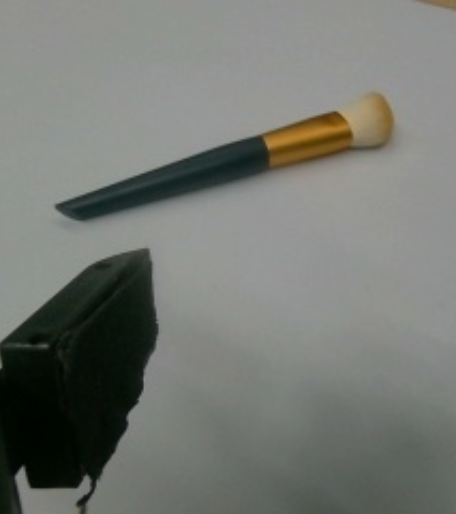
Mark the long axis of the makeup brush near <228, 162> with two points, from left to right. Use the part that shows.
<59, 214> and <392, 113>
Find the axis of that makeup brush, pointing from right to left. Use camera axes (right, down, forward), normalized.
x=-0.93, y=0.34, z=-0.14
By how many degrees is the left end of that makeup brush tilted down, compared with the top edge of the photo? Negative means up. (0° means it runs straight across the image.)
17
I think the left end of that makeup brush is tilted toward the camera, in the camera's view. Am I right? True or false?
True.
